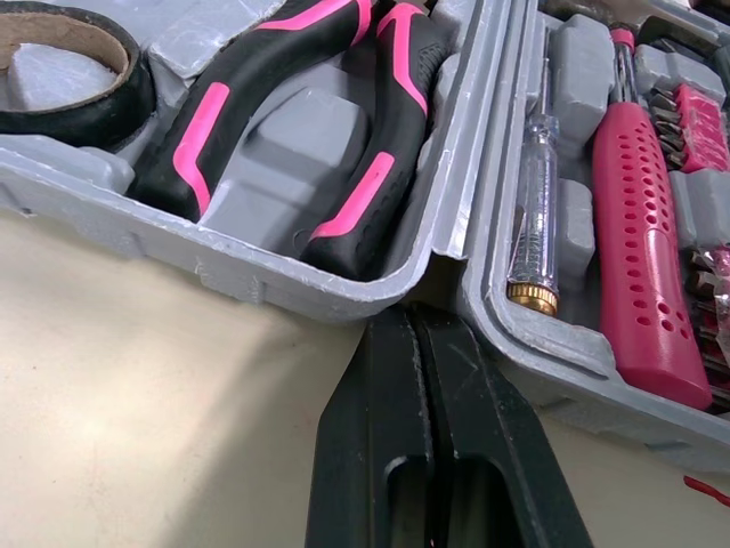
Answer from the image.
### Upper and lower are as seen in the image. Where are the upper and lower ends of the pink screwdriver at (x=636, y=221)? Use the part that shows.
(x=615, y=29) and (x=655, y=406)

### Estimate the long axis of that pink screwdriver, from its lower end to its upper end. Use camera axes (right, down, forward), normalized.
x=0.27, y=-0.78, z=0.56

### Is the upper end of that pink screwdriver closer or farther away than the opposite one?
farther away

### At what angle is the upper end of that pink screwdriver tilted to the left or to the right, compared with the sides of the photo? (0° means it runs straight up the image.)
left by 6°

